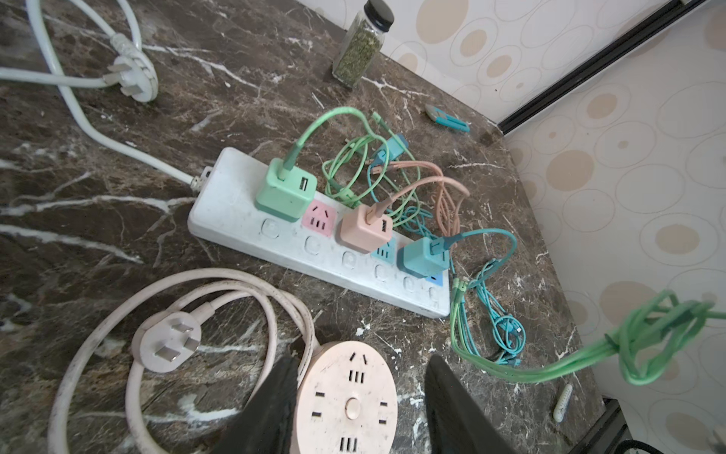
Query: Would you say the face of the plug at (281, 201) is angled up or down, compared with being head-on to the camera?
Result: Down
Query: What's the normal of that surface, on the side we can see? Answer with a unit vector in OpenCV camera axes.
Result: [-0.08, 0.85, -0.52]
